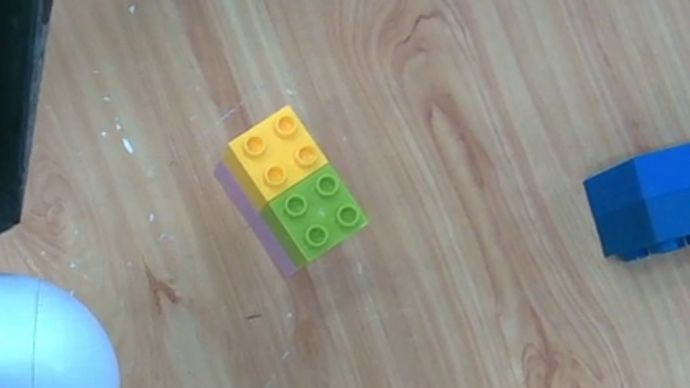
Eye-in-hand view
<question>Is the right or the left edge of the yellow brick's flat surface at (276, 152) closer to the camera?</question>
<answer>Left.</answer>
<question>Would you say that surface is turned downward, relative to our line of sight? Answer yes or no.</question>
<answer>No.</answer>
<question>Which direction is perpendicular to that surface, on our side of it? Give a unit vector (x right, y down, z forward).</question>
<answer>[0.30, -0.29, -0.91]</answer>
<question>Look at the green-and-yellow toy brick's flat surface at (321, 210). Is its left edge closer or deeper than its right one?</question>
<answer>Closer.</answer>
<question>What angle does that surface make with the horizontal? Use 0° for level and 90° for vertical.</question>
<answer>2 deg.</answer>
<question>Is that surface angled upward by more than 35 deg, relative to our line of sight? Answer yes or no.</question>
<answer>No.</answer>
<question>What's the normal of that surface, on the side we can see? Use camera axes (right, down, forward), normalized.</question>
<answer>[0.29, -0.27, -0.92]</answer>
